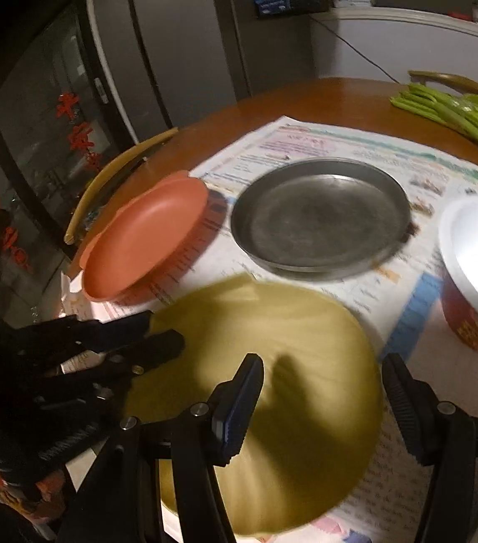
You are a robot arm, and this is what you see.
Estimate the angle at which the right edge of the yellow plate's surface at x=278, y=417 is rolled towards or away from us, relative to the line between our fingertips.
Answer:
Towards us by 5 deg
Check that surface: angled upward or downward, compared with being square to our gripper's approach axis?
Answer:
Upward
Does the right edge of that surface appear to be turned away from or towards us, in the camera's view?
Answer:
Towards us
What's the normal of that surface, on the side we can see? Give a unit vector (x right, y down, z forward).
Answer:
[-0.35, -0.57, -0.74]
